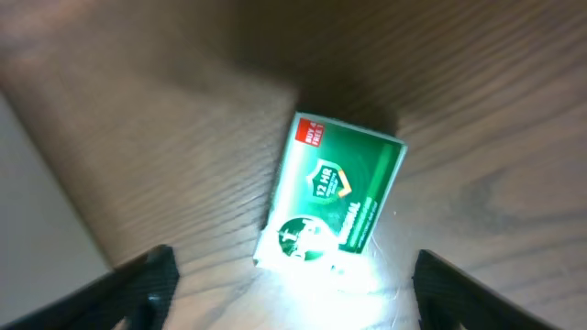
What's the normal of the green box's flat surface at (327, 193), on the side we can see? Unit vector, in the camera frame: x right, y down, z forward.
(-0.10, 0.22, -0.97)
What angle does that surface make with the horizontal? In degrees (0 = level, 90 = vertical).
1 degree
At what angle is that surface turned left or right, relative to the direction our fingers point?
left by 6 degrees
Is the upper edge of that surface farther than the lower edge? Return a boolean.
false
